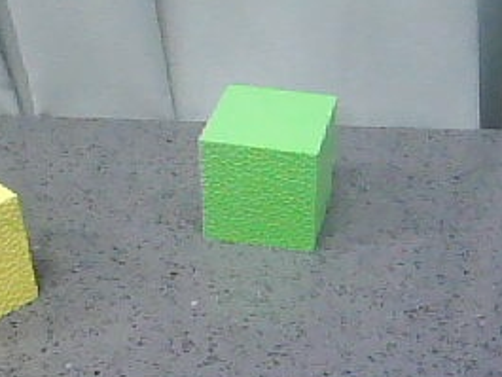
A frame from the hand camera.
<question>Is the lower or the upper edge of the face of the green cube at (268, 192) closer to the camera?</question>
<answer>the upper edge</answer>
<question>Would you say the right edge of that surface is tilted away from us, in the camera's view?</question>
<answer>no</answer>
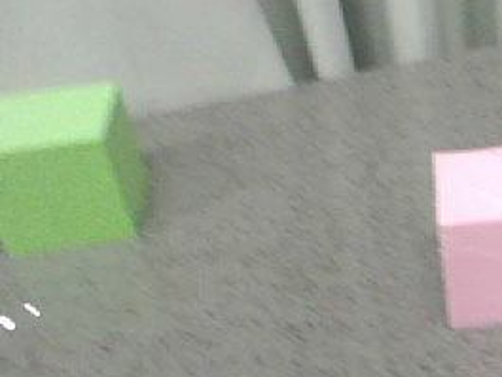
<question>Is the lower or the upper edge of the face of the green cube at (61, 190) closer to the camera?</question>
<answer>the upper edge</answer>
